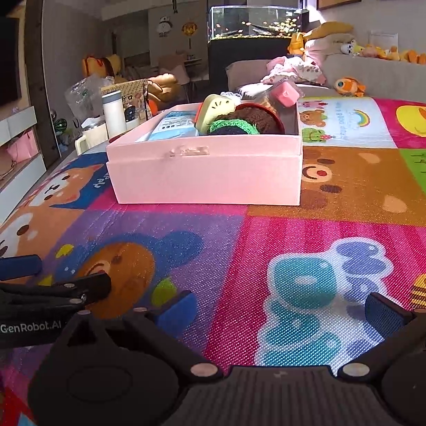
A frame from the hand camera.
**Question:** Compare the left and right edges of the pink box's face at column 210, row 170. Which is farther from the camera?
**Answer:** left

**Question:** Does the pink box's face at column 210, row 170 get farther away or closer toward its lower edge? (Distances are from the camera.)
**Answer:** farther away

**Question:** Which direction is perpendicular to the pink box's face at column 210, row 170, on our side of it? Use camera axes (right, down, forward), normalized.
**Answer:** (-0.26, 0.54, -0.80)

